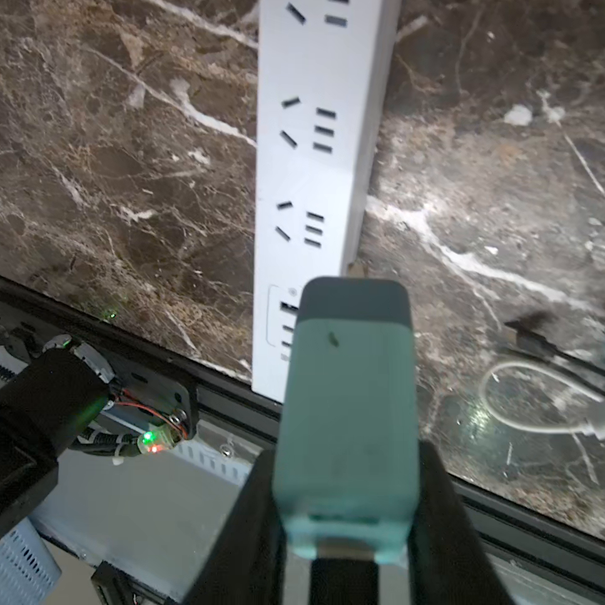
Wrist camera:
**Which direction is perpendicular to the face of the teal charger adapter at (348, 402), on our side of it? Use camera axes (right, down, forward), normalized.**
[-0.07, -0.56, -0.82]

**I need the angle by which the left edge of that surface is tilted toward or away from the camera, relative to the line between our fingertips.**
0 degrees

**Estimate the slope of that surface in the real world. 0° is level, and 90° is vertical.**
75 degrees

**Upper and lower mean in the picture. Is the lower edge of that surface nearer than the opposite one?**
yes

